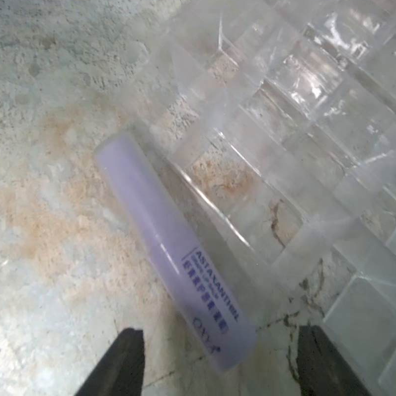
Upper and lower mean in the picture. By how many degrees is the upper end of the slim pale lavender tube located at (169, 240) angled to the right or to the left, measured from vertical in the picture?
30° to the left
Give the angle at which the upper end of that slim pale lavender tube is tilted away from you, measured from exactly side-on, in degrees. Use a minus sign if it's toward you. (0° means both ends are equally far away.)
-4
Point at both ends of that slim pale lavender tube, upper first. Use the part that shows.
(110, 137) and (240, 362)
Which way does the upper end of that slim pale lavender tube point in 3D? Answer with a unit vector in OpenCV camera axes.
[-0.56, -0.83, -0.02]
